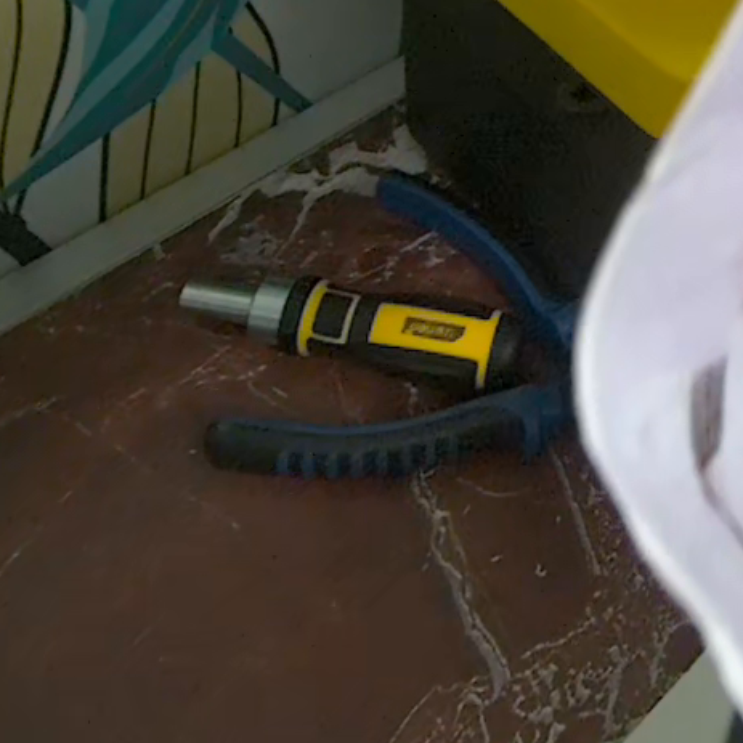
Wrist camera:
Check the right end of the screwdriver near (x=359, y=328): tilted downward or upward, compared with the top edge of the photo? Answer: down
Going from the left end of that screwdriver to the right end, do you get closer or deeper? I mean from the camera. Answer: closer
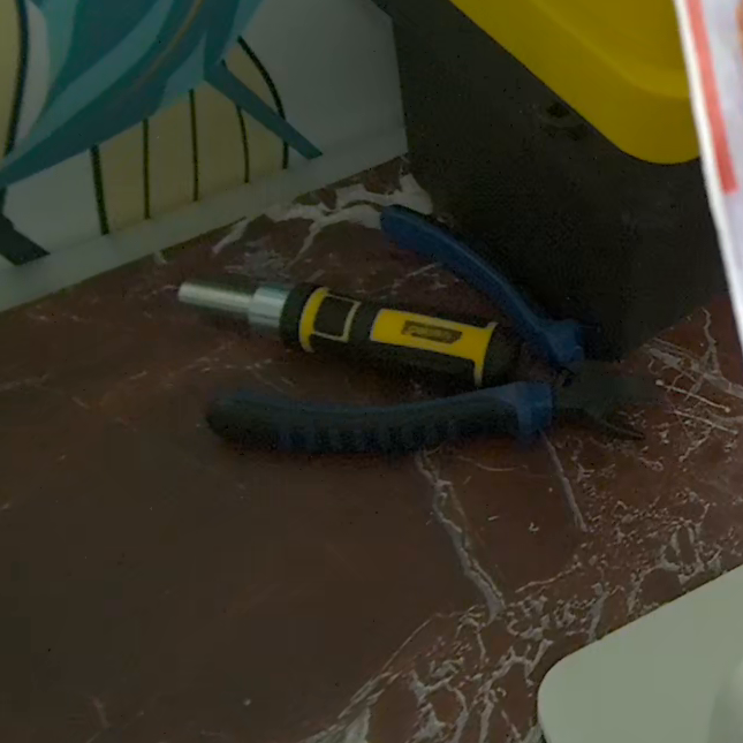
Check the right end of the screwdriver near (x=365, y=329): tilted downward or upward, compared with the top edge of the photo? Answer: down
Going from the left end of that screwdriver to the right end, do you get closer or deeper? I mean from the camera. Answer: closer
